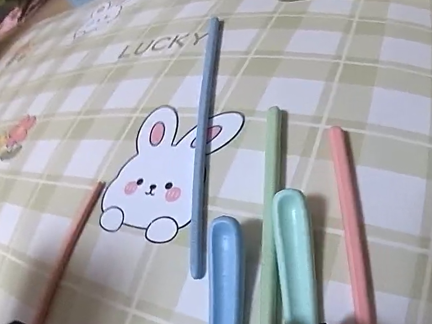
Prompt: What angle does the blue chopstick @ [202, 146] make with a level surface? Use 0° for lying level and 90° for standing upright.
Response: 0 deg.

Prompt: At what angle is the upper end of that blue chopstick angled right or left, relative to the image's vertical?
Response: Right by 4 deg.

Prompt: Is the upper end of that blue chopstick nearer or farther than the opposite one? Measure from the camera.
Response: Farther.

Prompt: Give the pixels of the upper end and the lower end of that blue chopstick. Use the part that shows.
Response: [217, 17] and [196, 279]

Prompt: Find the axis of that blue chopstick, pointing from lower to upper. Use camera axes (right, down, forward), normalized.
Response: [0.02, -0.79, 0.61]

